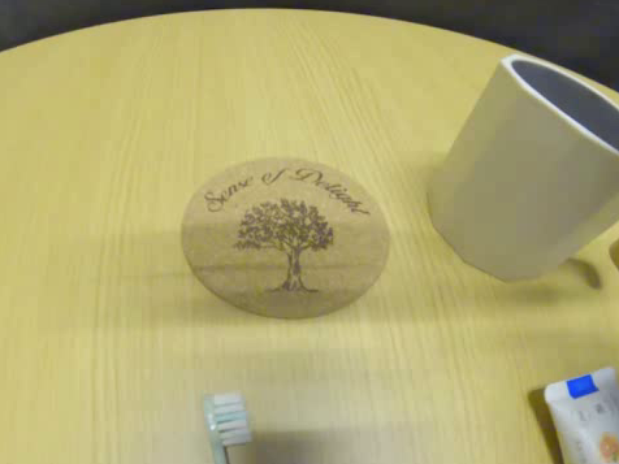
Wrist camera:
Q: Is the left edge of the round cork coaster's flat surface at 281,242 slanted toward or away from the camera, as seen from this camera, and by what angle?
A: toward by 3 deg
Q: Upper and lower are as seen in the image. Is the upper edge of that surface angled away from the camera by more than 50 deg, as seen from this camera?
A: no
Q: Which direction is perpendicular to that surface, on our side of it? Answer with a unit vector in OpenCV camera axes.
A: (0.11, -0.57, -0.82)
